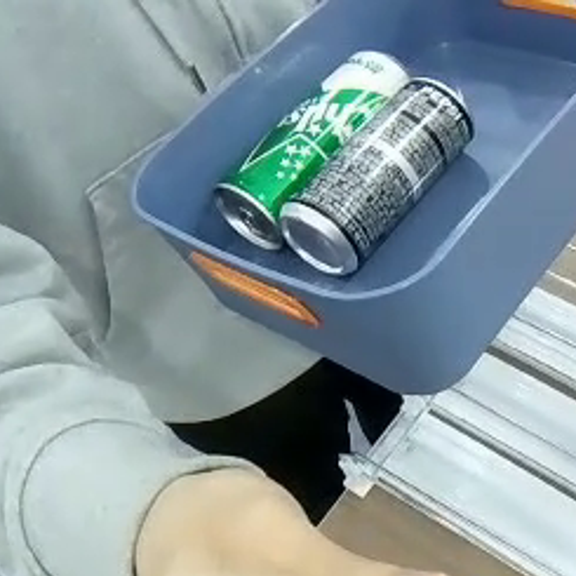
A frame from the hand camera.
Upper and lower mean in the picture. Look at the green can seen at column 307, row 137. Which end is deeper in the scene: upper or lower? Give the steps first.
Ends: lower column 226, row 222; upper column 391, row 56
Axis, upper to lower (right, down, forward): (-0.63, 0.74, -0.23)
Result: the upper end
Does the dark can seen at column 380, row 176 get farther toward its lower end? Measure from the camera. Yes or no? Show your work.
Ends: lower column 302, row 257; upper column 460, row 97
Axis, upper to lower (right, down, forward): (-0.63, 0.71, -0.30)
Result: no
